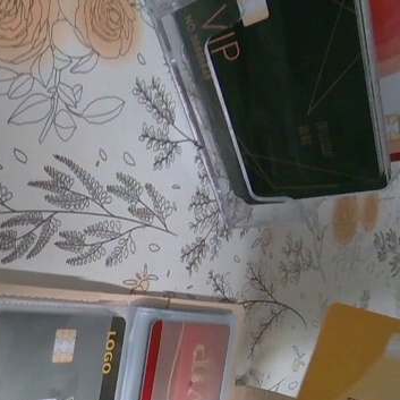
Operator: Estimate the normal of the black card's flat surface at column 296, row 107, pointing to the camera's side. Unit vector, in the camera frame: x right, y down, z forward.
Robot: (-0.27, 0.46, -0.85)
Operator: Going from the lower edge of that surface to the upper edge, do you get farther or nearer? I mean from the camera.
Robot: nearer
